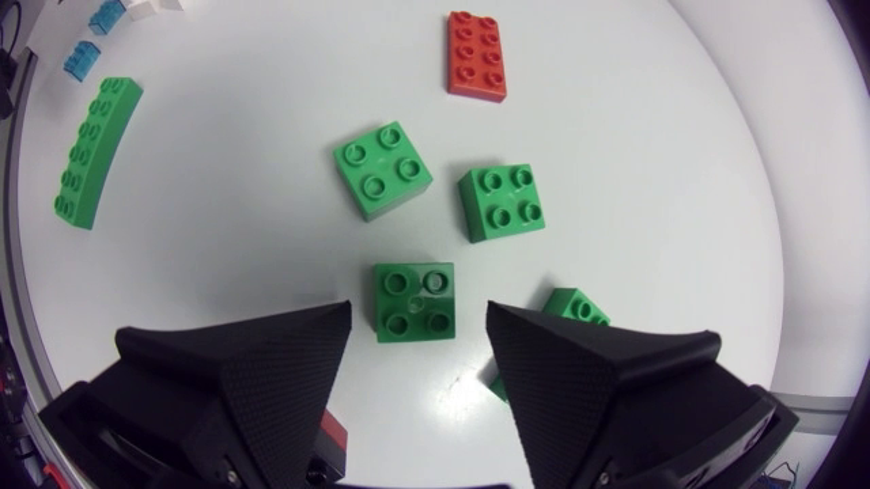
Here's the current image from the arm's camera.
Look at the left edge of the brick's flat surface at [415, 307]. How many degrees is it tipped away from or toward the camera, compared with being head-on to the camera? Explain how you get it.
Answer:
Normal (right, down, forward): x=0.19, y=-0.11, z=-0.98
Result: toward by 7 degrees
